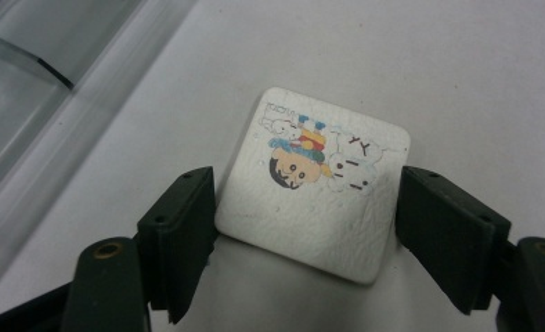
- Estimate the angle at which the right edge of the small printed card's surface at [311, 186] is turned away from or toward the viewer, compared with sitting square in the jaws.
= 0°
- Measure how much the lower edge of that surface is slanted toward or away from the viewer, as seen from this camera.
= 12° toward the viewer
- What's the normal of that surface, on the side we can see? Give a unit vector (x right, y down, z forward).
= (-0.03, -0.28, -0.96)
